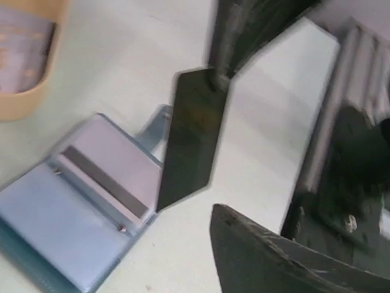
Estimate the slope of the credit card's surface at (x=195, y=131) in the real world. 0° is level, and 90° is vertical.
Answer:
53°
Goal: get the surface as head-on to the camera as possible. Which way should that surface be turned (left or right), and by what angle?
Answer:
Turn it left by 46°
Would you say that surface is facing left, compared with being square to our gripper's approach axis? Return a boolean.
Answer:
False
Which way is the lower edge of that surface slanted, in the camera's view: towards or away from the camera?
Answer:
Away from the camera
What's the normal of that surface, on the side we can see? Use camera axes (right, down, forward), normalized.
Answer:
x=0.68, y=0.32, z=-0.65
